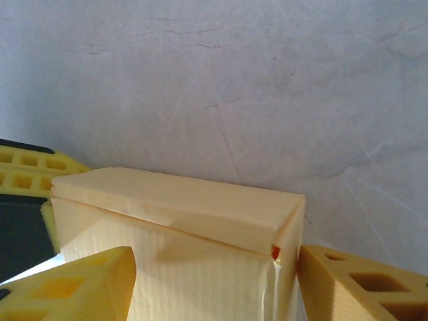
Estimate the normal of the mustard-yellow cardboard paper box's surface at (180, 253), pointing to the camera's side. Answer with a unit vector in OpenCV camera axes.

[-0.46, 0.18, -0.87]

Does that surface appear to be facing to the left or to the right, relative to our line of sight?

to the left

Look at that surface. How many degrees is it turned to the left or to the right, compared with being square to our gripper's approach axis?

to the left by 29 deg

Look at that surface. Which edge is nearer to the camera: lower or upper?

the upper edge

